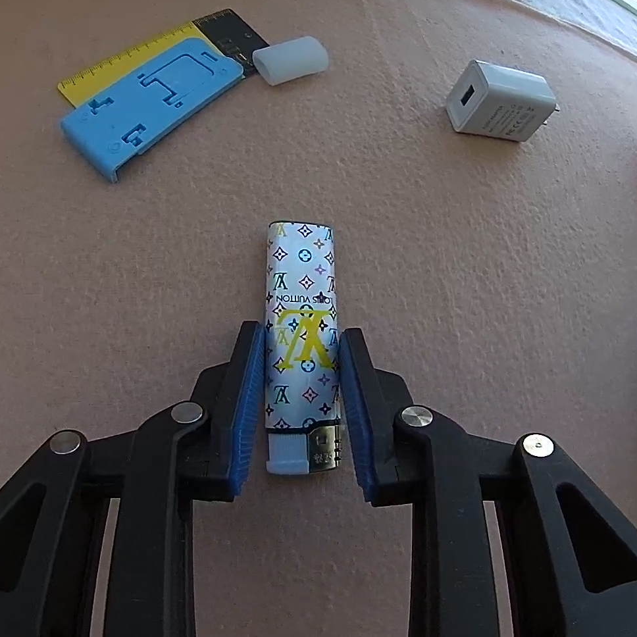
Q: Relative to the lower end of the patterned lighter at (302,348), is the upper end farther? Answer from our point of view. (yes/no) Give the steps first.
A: Ends: upper (298,220); lower (305,474)
Axis, lower to upper (right, down, forward): (-0.04, -0.98, 0.22)
Result: yes
